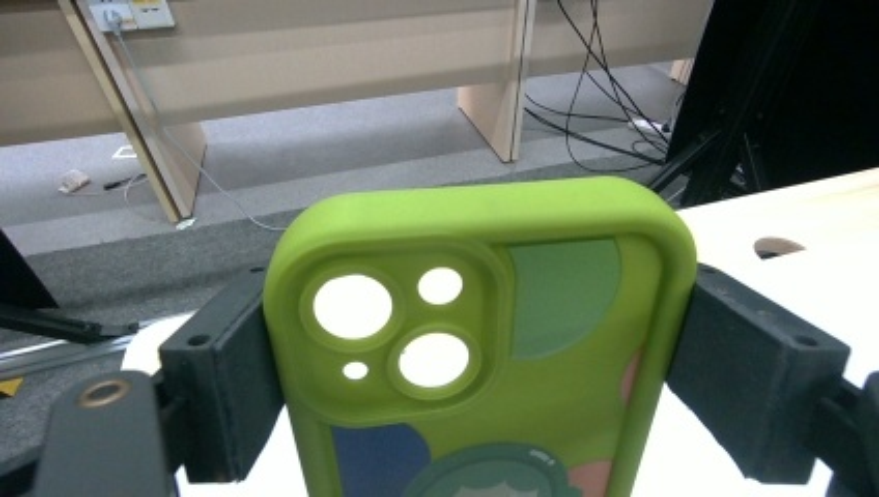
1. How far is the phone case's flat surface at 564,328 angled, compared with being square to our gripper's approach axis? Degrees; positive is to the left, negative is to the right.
-8
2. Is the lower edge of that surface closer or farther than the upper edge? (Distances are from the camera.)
Farther
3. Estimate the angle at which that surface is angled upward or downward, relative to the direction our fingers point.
Down by 8 degrees
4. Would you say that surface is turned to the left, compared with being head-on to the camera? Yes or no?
No
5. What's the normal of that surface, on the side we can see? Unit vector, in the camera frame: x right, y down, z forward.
x=0.13, y=0.45, z=-0.89
